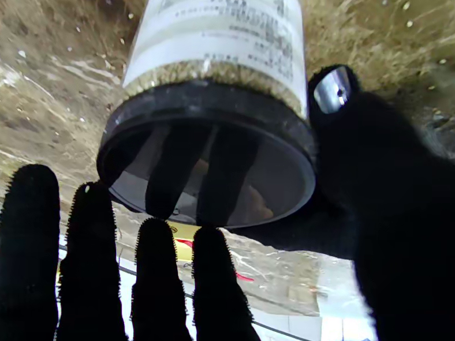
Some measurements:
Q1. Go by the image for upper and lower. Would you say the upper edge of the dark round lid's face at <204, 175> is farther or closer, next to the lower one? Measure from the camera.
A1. Closer.

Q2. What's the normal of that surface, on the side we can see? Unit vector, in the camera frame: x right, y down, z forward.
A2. [-0.05, 0.78, -0.62]

